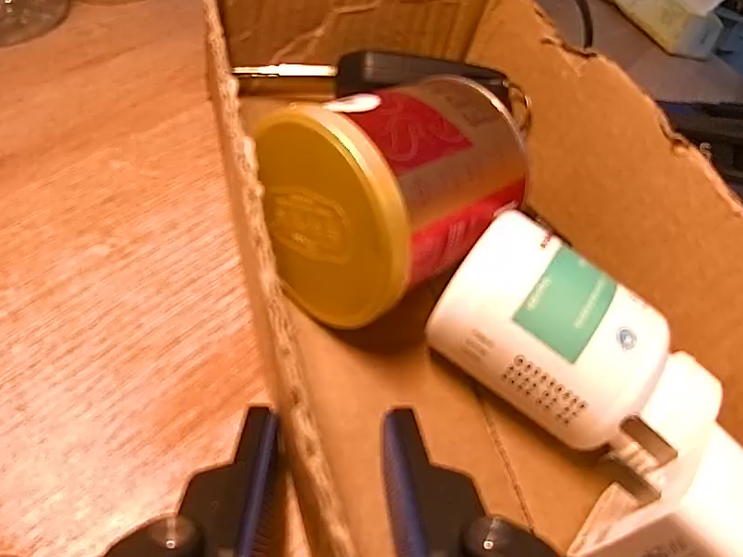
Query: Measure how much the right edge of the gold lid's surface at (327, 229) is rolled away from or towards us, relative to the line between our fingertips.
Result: 42° towards
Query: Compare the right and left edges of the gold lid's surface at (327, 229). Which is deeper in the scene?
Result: left
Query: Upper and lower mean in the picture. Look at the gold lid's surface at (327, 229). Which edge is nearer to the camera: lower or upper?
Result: upper
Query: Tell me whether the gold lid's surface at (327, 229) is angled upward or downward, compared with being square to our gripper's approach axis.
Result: down
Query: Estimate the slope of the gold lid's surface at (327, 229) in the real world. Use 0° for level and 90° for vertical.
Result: 86°
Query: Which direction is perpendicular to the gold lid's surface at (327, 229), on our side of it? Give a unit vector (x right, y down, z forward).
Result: (-0.60, 0.41, -0.68)
